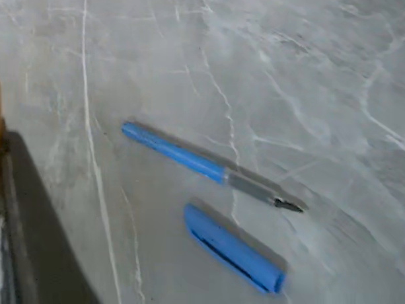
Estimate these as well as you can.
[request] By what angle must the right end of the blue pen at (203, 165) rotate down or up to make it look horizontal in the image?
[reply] Turn it up by 25 deg.
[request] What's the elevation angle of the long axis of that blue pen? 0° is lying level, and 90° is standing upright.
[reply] 0 deg.
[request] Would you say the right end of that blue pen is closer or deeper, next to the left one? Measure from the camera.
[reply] Closer.
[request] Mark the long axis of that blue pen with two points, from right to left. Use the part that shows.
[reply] (303, 212) and (122, 127)
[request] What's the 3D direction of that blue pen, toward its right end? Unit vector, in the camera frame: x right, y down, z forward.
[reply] [0.88, 0.29, -0.38]
